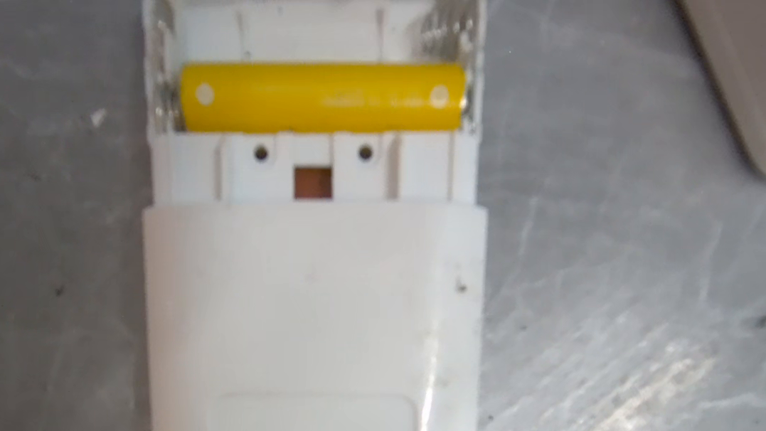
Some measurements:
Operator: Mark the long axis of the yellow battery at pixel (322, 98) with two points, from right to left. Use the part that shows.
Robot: (465, 97) and (180, 100)
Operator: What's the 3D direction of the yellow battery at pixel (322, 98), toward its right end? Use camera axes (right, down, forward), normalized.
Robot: x=1.00, y=0.02, z=0.09
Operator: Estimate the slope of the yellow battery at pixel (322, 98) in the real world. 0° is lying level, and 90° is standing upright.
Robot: 0°
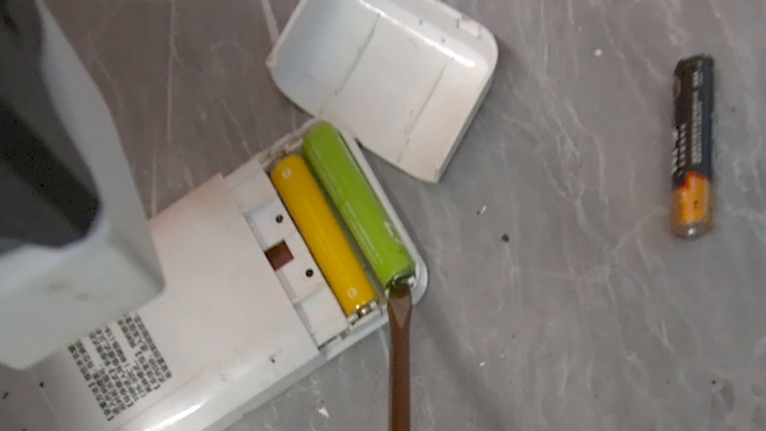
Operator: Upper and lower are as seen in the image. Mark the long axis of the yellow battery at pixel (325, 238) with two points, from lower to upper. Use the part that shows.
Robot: (364, 311) and (282, 158)
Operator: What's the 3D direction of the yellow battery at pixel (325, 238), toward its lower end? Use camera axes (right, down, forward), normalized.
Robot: x=0.49, y=0.79, z=-0.37
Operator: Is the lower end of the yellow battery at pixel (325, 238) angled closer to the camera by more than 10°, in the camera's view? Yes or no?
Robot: yes
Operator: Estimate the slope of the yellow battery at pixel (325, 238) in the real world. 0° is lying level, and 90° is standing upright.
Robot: 1°
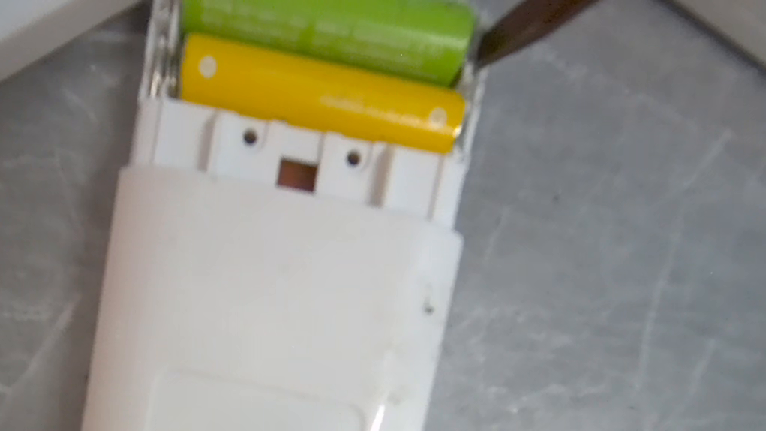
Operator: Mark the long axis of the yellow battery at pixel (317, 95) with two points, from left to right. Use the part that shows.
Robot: (181, 66) and (460, 125)
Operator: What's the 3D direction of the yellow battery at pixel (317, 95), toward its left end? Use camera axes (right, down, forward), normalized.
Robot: x=-0.94, y=-0.24, z=-0.23
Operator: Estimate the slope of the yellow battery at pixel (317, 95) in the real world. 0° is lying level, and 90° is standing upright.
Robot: 2°
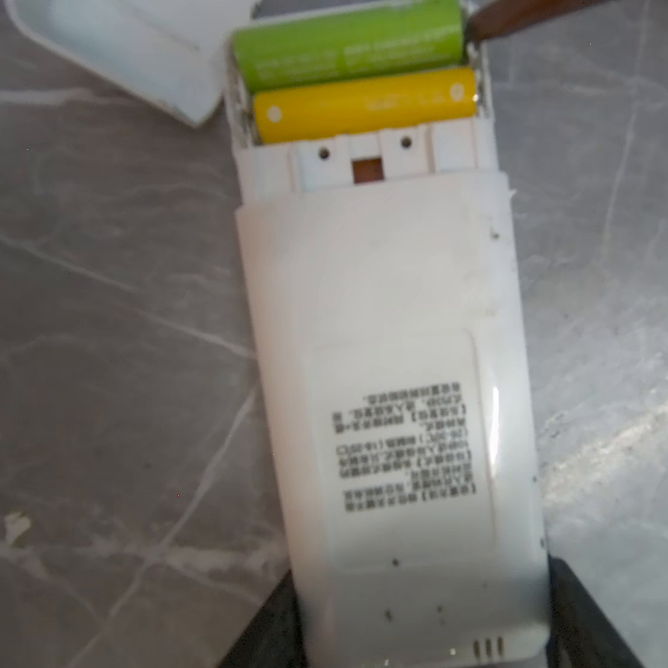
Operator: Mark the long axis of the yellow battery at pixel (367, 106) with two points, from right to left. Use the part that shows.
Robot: (476, 90) and (255, 122)
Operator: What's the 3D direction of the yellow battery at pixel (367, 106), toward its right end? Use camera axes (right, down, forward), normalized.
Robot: x=0.97, y=-0.15, z=-0.20
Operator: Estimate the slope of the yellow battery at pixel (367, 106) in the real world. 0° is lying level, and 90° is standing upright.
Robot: 1°
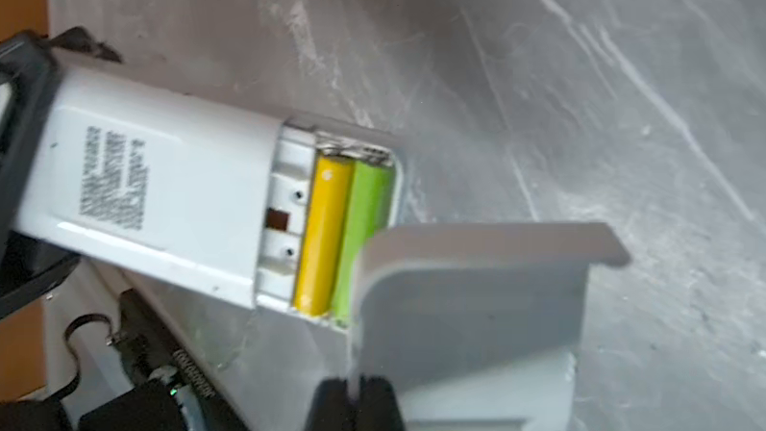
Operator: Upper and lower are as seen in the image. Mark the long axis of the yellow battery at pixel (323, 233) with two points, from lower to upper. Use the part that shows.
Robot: (309, 315) and (336, 156)
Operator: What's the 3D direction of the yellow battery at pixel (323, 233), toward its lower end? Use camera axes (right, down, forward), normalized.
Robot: x=-0.19, y=0.92, z=0.36
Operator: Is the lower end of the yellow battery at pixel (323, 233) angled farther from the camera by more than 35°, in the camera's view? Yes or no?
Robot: no
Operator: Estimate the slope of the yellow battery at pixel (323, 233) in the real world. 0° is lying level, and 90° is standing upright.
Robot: 10°
